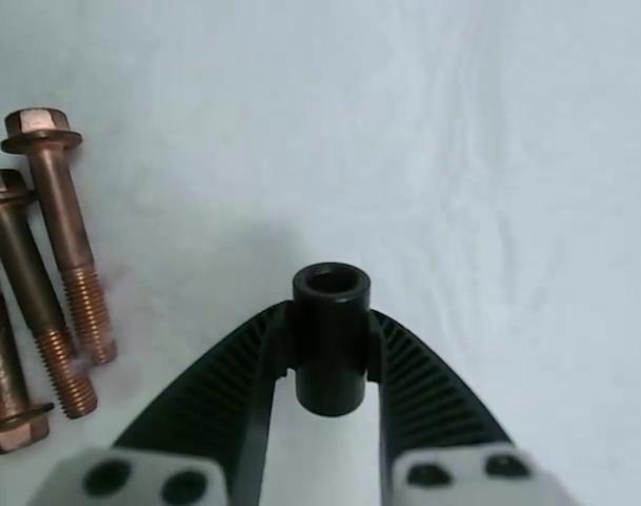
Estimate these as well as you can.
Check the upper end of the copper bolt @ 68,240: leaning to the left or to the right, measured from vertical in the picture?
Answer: left
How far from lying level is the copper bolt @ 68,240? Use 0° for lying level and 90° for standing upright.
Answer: 6 degrees
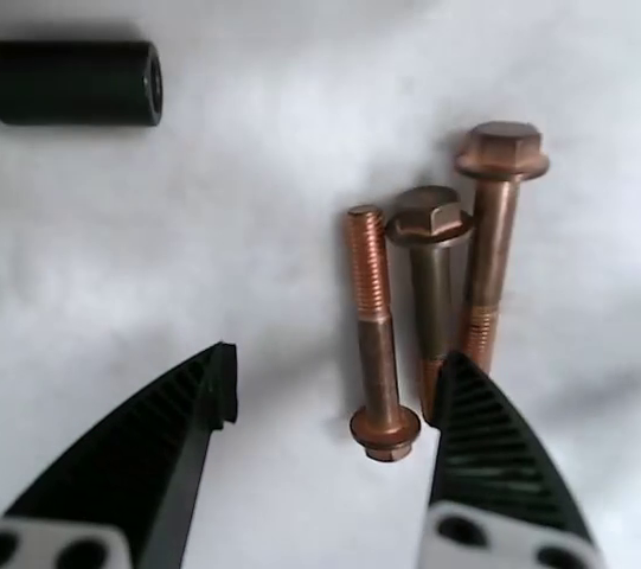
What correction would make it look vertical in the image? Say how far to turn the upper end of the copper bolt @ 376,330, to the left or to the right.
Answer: turn it 6 degrees right
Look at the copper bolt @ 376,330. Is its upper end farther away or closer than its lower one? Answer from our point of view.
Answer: closer
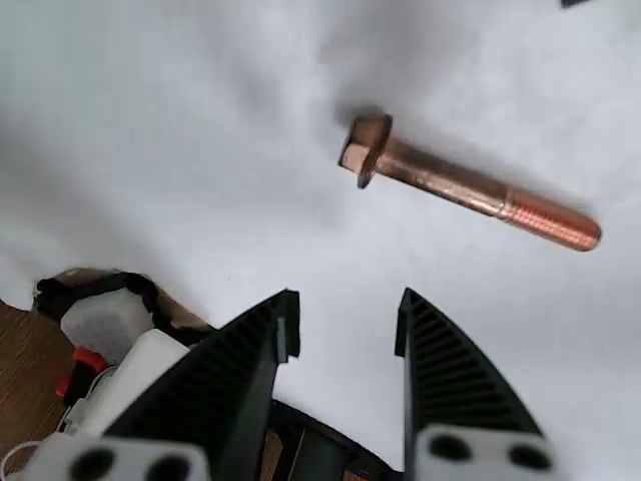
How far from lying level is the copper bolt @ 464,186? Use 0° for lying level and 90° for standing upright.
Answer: 2 degrees
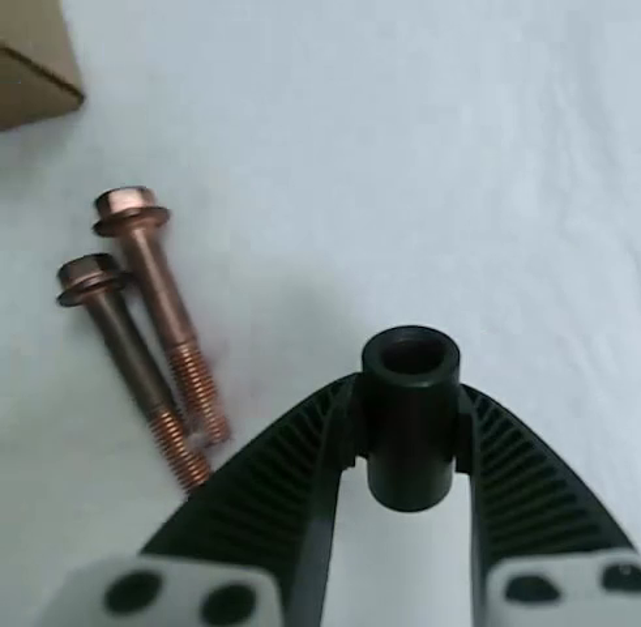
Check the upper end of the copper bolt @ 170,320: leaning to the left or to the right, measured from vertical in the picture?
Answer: left
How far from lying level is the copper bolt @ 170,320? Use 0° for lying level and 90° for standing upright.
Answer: 6 degrees
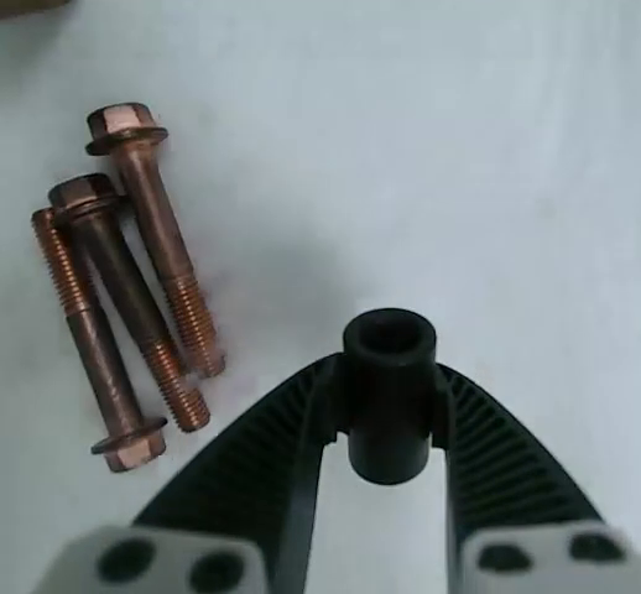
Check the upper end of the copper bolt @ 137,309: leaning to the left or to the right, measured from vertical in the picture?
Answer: left
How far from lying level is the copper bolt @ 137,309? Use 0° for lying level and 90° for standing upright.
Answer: 5 degrees
